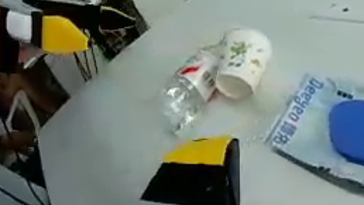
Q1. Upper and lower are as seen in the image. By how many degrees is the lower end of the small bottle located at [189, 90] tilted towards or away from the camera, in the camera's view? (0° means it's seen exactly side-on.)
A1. Towards by 7°

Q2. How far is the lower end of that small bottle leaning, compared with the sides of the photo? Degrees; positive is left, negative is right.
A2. 29

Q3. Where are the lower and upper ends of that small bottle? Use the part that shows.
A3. [168, 130] and [211, 51]

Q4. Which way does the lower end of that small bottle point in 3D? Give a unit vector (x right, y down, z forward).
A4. [-0.50, 0.86, -0.08]

